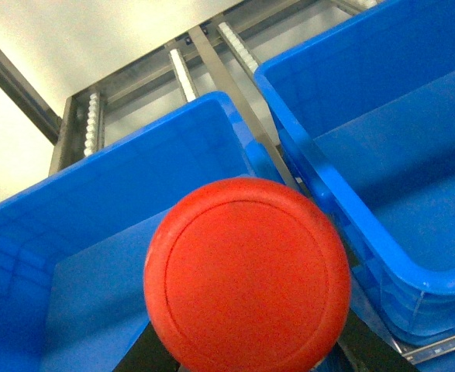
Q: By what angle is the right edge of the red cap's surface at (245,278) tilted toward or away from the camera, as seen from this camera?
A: 7° away from the camera.
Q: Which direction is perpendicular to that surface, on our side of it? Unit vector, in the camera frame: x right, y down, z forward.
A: (0.07, -0.12, -0.99)
